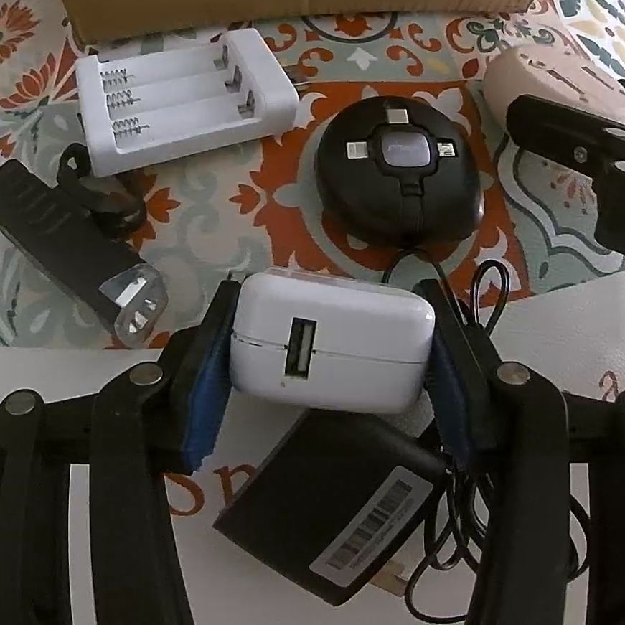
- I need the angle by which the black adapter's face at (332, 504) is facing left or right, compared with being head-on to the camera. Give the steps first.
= Normal (right, down, forward): [-0.06, -0.15, -0.99]
Result: 1° left
